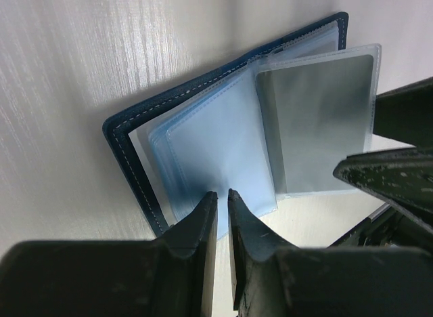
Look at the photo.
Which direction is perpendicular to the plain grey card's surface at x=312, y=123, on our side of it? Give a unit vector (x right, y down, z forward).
[-0.19, 0.59, -0.78]
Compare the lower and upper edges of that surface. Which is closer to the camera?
the upper edge
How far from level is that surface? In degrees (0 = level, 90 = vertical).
46°
